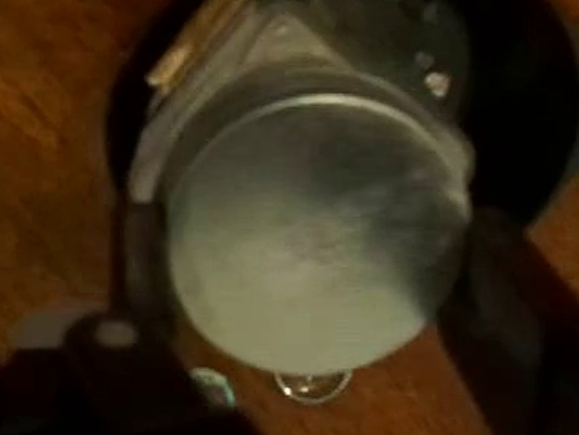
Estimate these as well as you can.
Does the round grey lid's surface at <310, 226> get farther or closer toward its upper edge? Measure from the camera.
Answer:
closer
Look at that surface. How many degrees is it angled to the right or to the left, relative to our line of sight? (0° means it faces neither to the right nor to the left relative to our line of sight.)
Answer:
right by 3°
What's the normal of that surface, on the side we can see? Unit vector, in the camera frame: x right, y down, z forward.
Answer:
[0.04, 0.26, -0.97]
